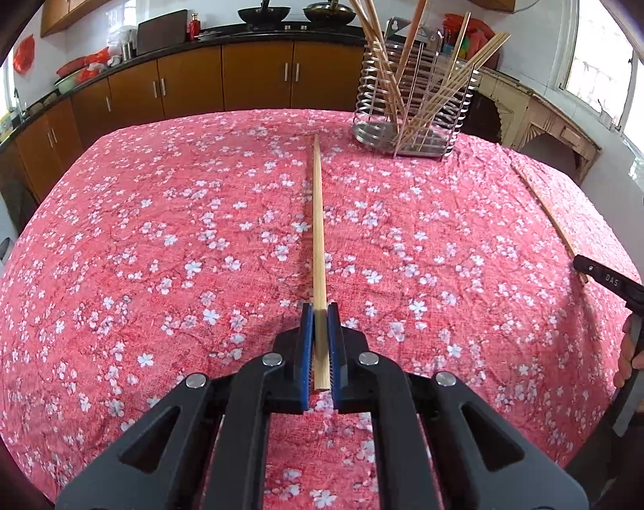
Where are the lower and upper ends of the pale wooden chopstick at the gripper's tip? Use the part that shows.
(321,390) and (316,134)

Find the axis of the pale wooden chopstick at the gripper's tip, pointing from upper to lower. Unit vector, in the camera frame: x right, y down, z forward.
[0.02, 0.76, -0.65]

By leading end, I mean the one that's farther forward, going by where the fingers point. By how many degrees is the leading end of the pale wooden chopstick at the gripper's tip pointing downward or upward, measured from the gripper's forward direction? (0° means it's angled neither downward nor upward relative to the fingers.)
upward by 33°

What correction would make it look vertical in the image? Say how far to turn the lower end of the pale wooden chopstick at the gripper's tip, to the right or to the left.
turn it to the left by 1°

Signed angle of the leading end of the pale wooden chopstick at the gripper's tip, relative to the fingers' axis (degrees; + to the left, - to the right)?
1

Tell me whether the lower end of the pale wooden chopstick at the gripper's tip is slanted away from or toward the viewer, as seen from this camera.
toward the viewer

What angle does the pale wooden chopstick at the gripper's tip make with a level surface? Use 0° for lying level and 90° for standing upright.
1°

